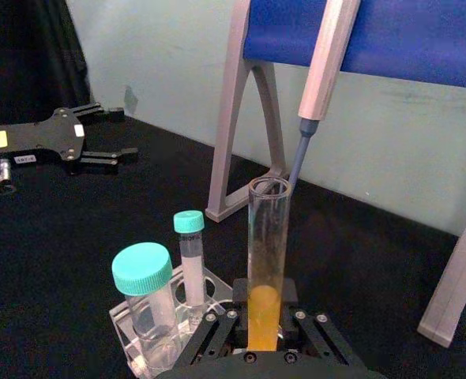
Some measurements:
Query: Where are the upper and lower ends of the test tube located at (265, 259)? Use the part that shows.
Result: (270, 176) and (261, 351)
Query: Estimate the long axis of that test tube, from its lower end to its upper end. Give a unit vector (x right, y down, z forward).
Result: x=0.00, y=-0.91, z=-0.41
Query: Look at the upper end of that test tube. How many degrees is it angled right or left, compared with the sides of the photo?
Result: Right by 3°.
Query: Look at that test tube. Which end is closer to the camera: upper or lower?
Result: The upper end.
